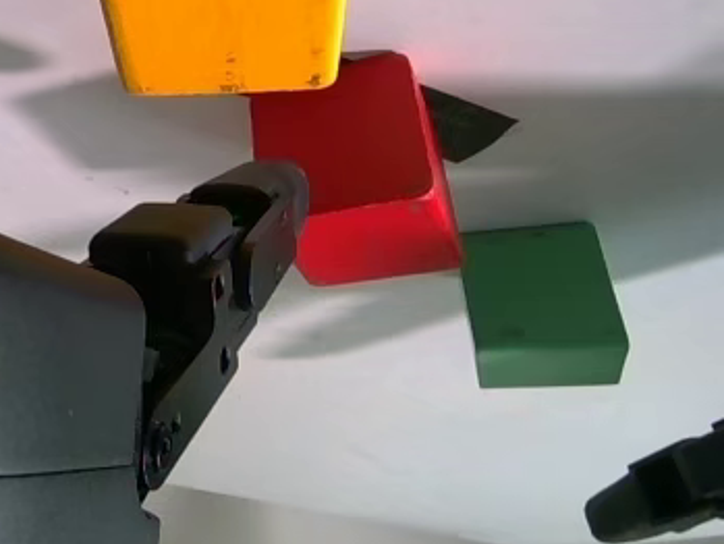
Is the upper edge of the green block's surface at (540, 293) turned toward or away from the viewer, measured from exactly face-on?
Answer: away
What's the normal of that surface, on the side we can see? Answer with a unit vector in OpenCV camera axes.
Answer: x=-0.14, y=-0.40, z=-0.91
